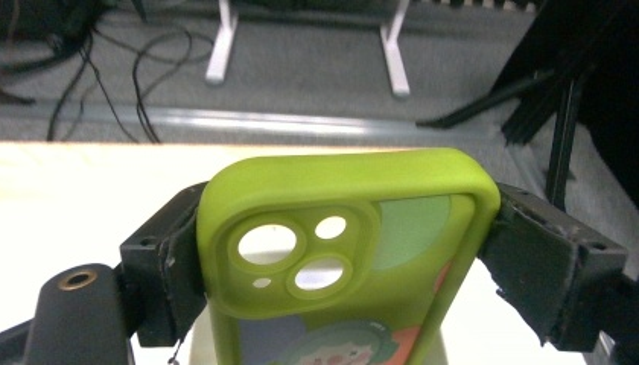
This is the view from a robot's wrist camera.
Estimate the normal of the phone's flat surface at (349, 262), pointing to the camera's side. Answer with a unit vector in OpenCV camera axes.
x=0.22, y=0.48, z=-0.85
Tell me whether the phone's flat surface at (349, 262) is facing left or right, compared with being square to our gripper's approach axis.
Right.
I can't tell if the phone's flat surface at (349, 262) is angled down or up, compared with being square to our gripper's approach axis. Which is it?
Down.
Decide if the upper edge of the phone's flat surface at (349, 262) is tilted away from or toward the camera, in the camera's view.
Toward the camera.
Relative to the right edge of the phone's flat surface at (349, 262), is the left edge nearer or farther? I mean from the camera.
Nearer.
